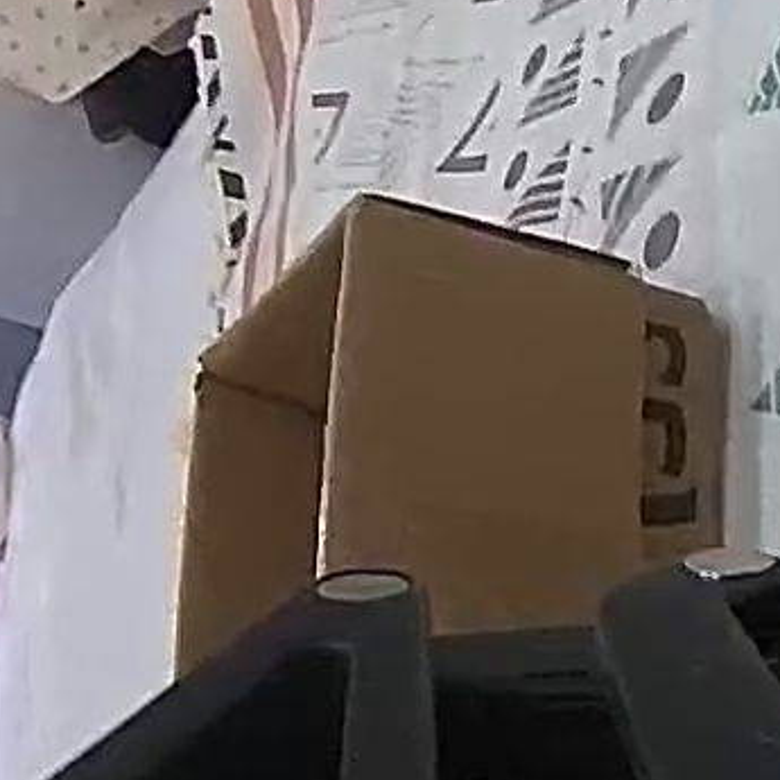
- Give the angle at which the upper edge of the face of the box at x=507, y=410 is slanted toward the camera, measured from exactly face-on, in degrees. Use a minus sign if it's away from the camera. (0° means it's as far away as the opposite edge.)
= -16
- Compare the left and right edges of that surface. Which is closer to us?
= The left edge
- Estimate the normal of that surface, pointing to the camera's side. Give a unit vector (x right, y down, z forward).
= (0.28, -0.26, -0.92)
